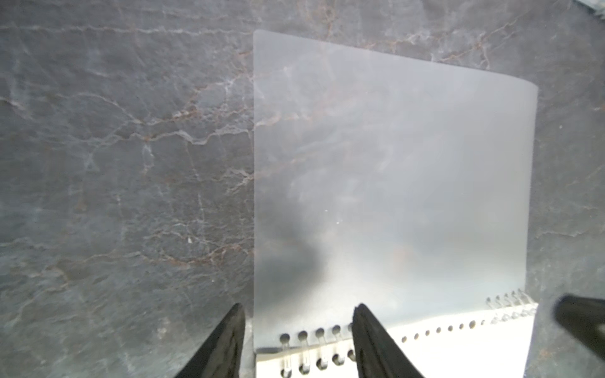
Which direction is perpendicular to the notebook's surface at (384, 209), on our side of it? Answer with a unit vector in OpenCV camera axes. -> x=0.28, y=0.05, z=-0.96
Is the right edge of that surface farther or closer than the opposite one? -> farther
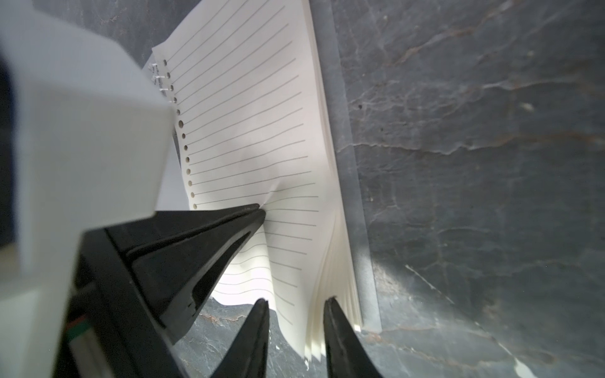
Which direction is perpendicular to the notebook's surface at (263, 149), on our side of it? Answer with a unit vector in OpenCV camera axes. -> x=-0.52, y=0.15, z=-0.84
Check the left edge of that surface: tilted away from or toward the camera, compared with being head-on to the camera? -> away
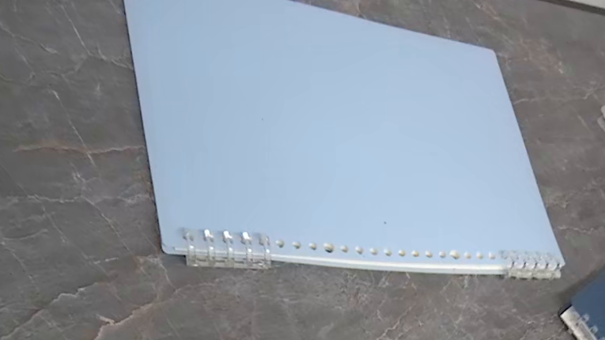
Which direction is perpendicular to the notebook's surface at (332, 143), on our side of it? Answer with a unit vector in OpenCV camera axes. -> x=0.24, y=-0.69, z=-0.68
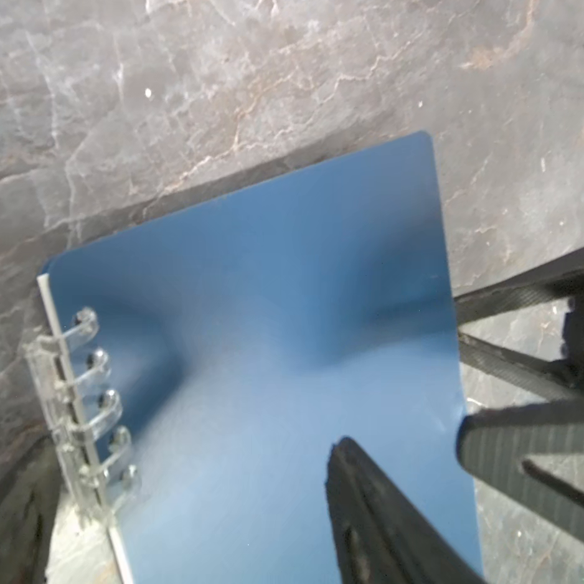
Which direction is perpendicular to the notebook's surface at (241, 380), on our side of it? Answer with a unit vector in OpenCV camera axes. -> x=0.69, y=0.12, z=-0.72
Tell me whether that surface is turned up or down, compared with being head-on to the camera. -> down
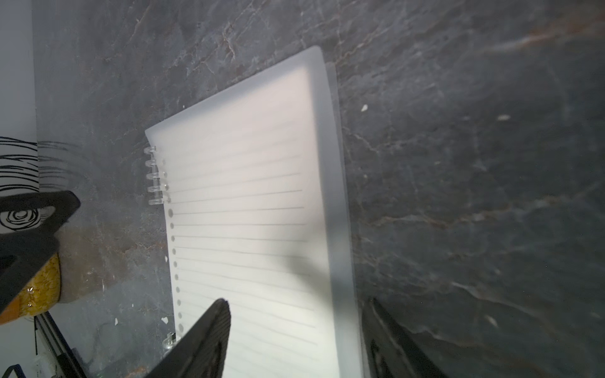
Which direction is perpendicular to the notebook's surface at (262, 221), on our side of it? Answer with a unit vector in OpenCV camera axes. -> x=-0.48, y=0.06, z=-0.88
